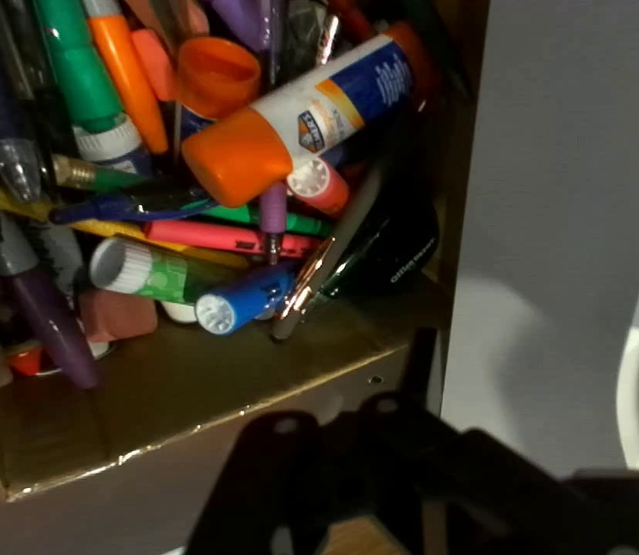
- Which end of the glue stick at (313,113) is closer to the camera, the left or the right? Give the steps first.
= Ends: right (424,50); left (197,179)
Axis, left to right (right, down, forward): (0.77, -0.59, 0.23)
Result: the left end
